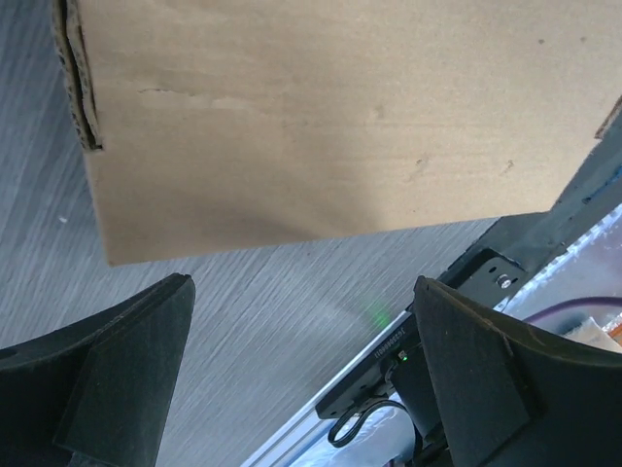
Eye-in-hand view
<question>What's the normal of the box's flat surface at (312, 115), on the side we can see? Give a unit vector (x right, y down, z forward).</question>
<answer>x=0.35, y=0.67, z=-0.66</answer>
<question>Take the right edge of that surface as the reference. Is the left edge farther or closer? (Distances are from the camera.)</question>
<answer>Closer.</answer>
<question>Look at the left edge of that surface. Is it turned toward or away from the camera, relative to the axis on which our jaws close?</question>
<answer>Toward the camera.</answer>
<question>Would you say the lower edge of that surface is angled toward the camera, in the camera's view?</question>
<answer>No.</answer>
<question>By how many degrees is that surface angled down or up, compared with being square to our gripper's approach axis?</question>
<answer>4 degrees up.</answer>
